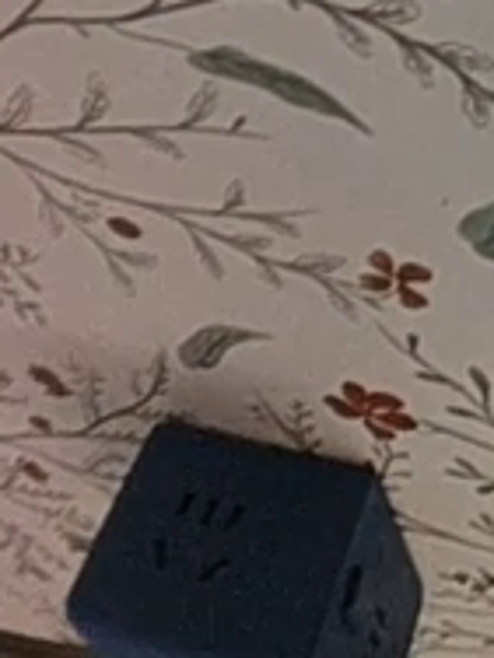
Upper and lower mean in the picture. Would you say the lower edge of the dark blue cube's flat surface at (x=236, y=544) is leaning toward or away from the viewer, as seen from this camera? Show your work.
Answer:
Normal (right, down, forward): [-0.18, -0.66, -0.73]
Result: Toward
